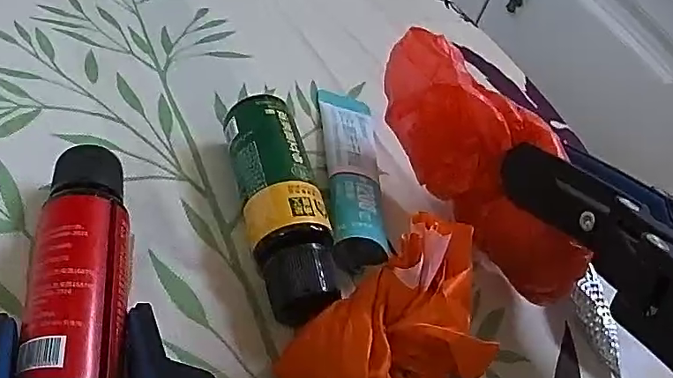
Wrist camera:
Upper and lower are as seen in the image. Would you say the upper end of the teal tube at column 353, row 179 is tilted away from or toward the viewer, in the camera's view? Away from the viewer
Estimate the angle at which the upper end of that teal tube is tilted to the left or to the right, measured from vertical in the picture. 7° to the left
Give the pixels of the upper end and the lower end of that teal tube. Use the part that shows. column 339, row 85 and column 361, row 274
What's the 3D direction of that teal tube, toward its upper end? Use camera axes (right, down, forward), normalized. x=-0.04, y=-0.59, z=0.80
